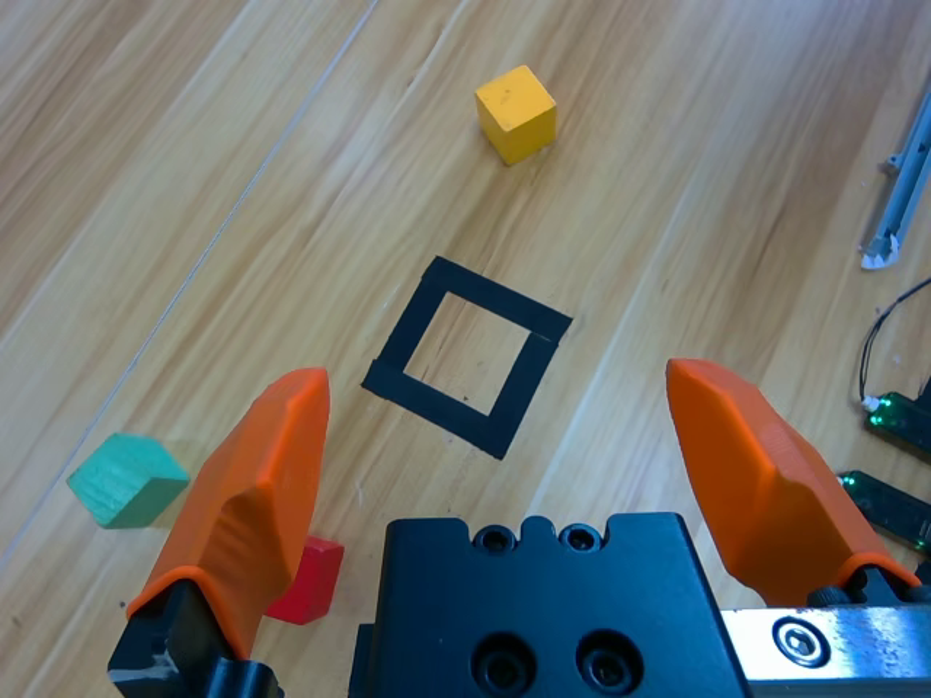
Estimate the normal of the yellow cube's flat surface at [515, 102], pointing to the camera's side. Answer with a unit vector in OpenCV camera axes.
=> [-0.08, -0.29, -0.95]
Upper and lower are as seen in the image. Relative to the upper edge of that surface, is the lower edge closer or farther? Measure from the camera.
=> Closer.
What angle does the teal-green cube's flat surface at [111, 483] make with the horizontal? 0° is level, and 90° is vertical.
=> 0°.
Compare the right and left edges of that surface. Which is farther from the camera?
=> The left edge.
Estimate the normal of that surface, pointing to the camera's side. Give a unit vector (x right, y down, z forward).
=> [-0.11, -0.27, -0.96]
